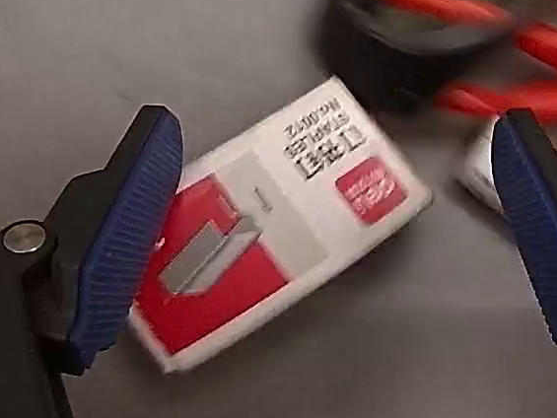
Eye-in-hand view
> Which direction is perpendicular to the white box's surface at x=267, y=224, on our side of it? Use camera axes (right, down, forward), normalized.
x=0.08, y=-0.12, z=-0.99
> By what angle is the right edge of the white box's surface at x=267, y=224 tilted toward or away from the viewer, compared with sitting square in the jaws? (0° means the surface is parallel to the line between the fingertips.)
away from the viewer by 9 deg
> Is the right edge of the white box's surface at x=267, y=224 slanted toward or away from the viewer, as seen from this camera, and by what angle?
away from the viewer by 4 deg
